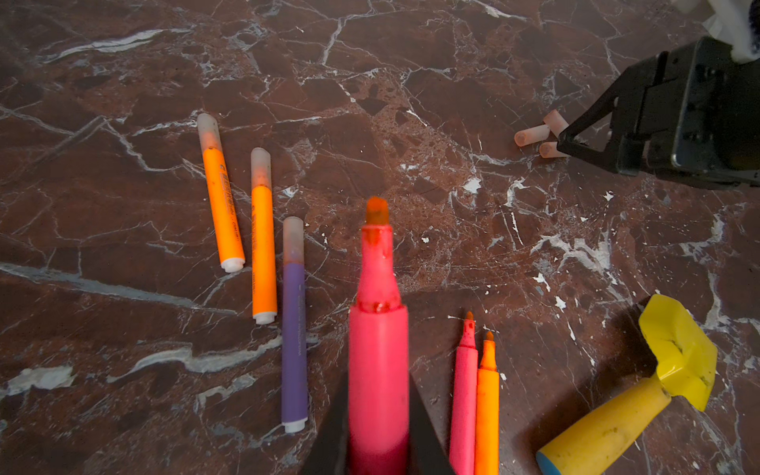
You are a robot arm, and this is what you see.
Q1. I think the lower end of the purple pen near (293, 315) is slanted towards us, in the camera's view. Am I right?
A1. yep

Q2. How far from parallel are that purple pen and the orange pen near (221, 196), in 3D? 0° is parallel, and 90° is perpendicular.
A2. 13°

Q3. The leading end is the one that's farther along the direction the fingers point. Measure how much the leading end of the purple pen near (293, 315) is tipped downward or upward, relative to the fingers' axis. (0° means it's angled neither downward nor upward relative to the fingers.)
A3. upward by 41°

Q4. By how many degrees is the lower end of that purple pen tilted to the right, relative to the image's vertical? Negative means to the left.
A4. 1

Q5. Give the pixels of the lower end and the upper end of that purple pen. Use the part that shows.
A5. (295, 432) and (293, 216)

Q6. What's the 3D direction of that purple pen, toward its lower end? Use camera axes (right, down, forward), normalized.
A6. [0.13, 0.92, -0.37]

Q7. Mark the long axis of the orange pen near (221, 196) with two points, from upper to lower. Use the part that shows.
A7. (206, 113) and (234, 271)

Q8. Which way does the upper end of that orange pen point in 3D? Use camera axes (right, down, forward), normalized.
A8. [-0.35, -0.88, 0.32]

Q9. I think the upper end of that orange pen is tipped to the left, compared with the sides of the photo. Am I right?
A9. yep

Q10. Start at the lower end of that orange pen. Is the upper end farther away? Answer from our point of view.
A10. yep

